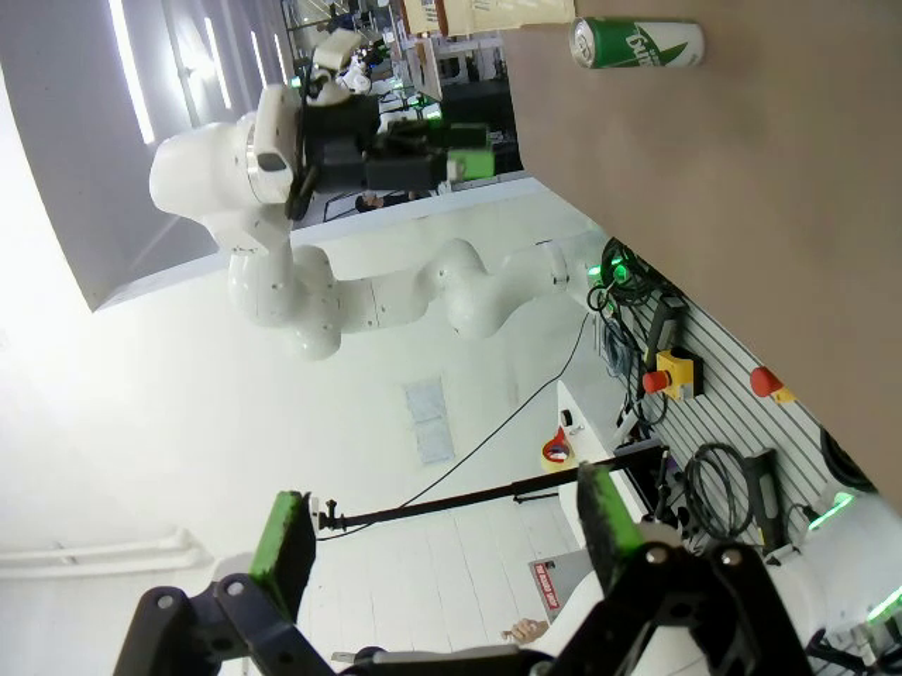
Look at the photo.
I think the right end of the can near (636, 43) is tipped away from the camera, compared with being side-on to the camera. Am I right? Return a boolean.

True

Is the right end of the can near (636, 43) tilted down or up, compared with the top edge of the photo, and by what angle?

2 degrees down

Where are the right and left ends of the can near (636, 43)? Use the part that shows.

(703, 47) and (569, 43)

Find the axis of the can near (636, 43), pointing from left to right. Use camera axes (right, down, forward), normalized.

x=0.98, y=-0.19, z=0.07

